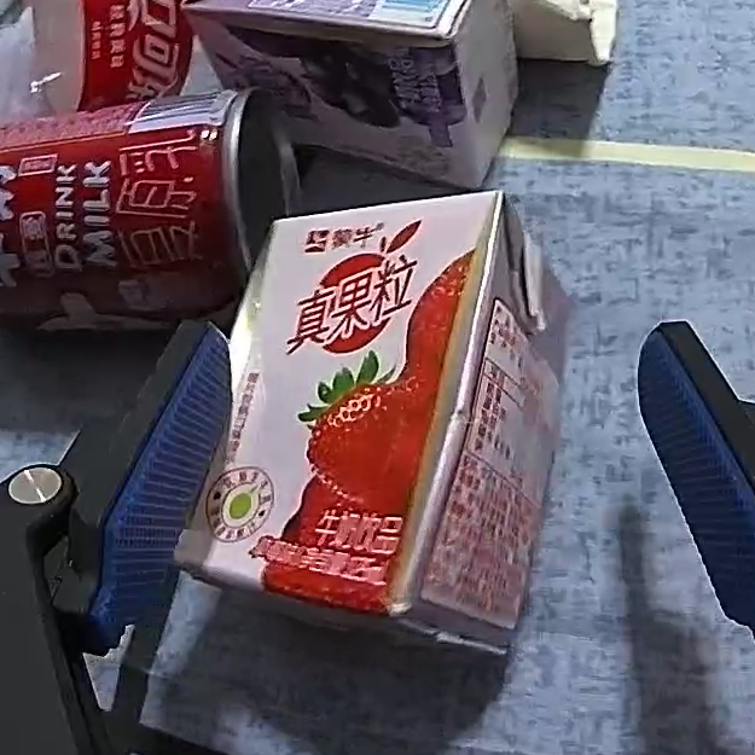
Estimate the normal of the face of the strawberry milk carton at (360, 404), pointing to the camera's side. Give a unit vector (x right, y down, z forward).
x=-0.39, y=-0.41, z=-0.83
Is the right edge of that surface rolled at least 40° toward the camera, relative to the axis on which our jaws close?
No.
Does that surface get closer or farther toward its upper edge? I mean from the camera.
Farther.
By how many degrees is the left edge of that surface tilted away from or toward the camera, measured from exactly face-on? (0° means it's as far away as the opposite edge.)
Away from the camera by 26°.
